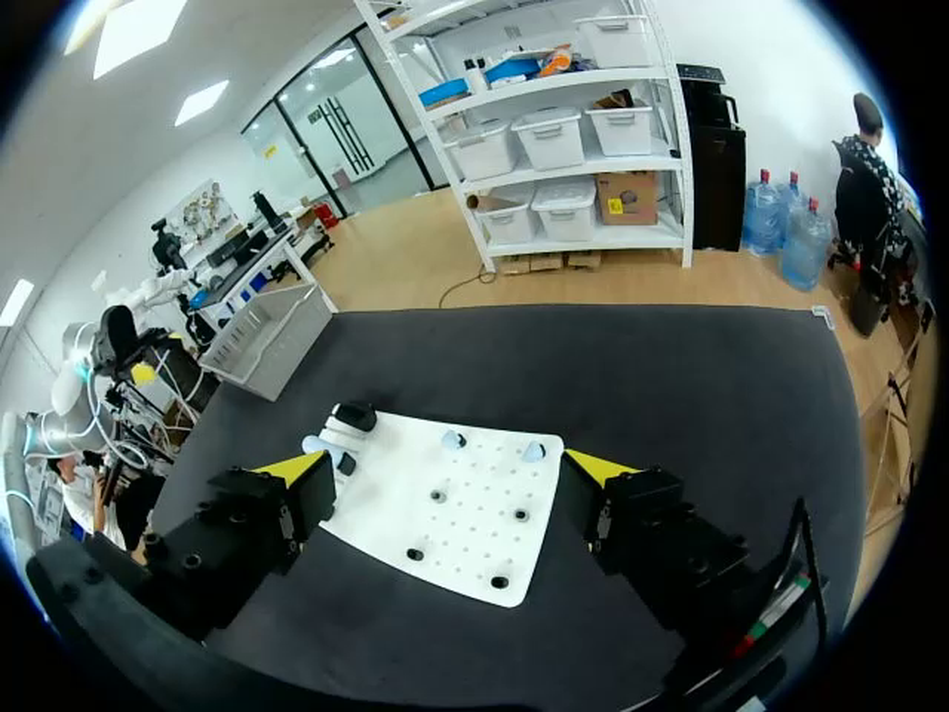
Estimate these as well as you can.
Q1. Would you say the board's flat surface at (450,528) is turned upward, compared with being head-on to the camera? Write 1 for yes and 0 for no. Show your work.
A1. Normal (right, down, forward): x=-0.32, y=-0.63, z=-0.71
Result: 1

